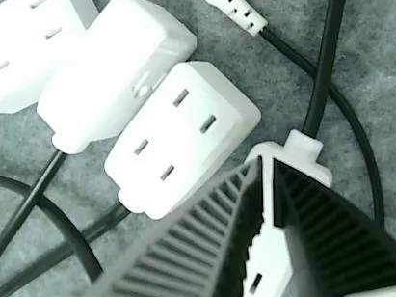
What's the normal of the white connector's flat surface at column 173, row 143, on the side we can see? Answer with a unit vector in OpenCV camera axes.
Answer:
x=-0.39, y=0.17, z=-0.90
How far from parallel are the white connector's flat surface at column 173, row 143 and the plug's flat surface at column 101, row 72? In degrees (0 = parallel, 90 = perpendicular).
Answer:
11 degrees
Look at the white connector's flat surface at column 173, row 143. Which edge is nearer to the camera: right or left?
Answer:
The right edge
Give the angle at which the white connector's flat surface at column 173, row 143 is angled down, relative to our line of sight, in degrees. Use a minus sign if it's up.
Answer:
10
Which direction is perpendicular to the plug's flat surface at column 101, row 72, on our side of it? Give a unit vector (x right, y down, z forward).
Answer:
x=-0.28, y=0.34, z=-0.90
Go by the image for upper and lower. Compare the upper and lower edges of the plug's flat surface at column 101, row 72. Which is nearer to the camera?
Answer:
The upper edge
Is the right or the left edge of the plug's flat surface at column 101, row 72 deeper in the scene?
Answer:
The left edge
